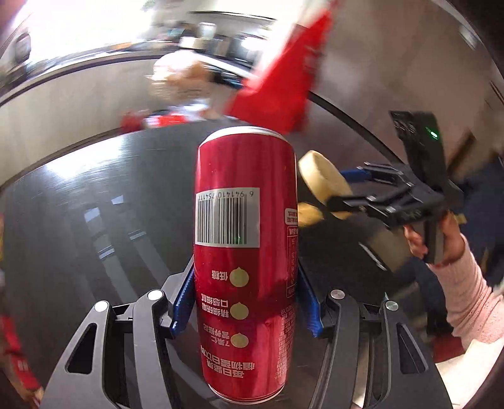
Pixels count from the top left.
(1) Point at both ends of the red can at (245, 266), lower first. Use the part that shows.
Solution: (246, 403) and (245, 126)
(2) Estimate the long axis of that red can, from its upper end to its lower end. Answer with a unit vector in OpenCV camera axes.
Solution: (0.00, 0.99, -0.13)
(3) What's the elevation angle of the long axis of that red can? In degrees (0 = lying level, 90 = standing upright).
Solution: 34°.
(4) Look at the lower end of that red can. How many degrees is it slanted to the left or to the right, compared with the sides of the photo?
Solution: 0°.
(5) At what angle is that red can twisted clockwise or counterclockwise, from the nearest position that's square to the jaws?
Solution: 0°.
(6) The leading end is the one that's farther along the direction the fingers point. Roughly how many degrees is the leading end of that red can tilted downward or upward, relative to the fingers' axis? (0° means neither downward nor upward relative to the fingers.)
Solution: 70° up.
